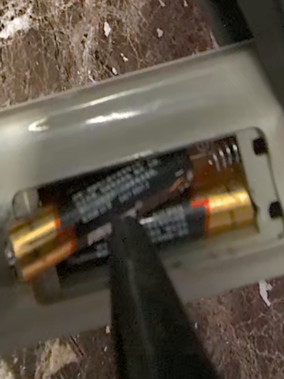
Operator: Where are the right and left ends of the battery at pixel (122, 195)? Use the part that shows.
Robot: (237, 144) and (5, 245)
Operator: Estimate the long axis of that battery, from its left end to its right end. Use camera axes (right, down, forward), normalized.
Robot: x=0.91, y=-0.37, z=0.18
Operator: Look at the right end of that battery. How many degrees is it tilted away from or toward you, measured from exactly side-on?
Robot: 9° away
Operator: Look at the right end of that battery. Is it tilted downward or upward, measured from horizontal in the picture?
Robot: Up
